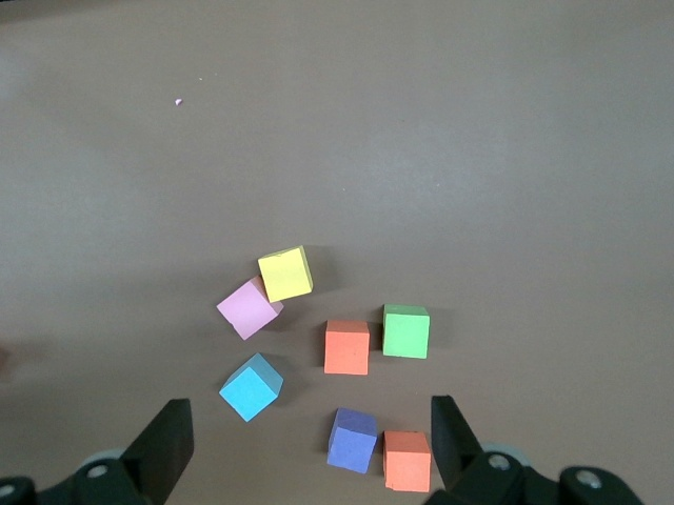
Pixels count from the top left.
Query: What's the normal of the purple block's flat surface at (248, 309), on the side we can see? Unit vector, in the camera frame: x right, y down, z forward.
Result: (-0.03, 0.10, -0.99)
